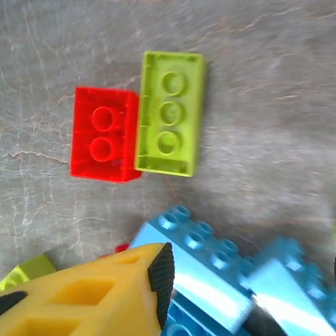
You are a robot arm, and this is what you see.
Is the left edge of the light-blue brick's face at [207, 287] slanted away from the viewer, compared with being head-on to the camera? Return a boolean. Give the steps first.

Normal (right, down, forward): (-0.41, 0.11, -0.91)
Result: true

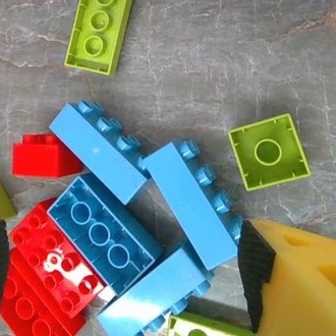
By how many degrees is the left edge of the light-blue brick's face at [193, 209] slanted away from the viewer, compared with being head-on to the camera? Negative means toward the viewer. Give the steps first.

Normal (right, down, forward): (-0.23, 0.11, -0.97)
Result: 10

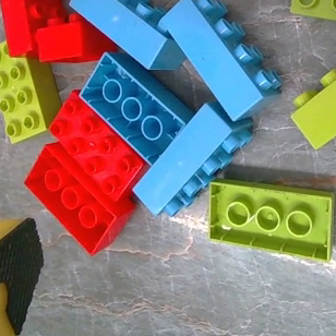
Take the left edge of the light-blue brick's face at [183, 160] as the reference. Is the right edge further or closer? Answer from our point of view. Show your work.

Normal (right, down, forward): (-0.49, 0.21, -0.85)
Result: closer

